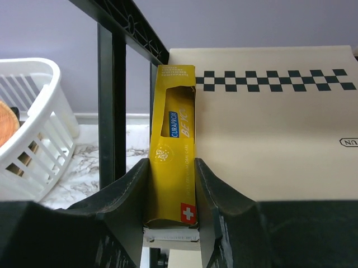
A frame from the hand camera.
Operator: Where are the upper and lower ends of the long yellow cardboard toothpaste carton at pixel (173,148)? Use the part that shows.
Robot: (176,64) and (170,235)
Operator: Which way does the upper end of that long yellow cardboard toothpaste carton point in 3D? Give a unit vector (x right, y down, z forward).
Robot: x=0.01, y=-0.76, z=0.65
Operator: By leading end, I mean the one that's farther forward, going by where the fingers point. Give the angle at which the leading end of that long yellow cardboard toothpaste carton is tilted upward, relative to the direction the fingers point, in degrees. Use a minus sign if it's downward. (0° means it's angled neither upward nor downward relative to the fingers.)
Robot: 0
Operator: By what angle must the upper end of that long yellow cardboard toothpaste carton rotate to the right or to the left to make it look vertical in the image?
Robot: Turn it left by 2 deg.
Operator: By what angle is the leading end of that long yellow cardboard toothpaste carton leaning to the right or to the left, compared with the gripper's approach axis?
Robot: Right by 1 deg.
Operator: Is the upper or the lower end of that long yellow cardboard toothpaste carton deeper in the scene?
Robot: Upper.
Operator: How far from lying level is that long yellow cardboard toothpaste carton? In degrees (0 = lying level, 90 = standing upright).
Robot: 1 deg.
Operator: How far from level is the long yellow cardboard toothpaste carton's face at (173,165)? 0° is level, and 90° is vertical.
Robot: 12 deg.
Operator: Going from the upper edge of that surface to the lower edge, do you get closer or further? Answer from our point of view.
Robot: Closer.
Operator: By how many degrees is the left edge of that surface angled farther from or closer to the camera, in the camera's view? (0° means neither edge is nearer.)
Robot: Closer by 8 deg.
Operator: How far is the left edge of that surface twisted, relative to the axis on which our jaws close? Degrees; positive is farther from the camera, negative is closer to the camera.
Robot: -9
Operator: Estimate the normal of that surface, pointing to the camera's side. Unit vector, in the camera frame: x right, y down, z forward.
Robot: x=0.14, y=-0.65, z=-0.75
